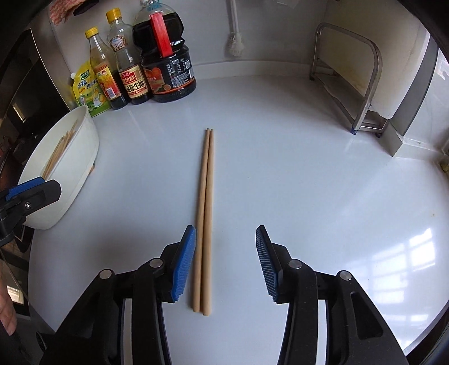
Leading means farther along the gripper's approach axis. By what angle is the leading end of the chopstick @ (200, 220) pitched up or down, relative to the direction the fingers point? 45 degrees up.
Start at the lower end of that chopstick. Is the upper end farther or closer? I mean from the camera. Farther.
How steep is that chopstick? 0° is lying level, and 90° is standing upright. 0 degrees.
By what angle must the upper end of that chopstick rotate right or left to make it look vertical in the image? Turn it 4 degrees left.
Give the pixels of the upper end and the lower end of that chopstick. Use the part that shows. (208, 128) and (196, 312)
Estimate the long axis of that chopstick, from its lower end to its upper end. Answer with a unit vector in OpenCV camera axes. x=0.01, y=-0.84, z=0.54
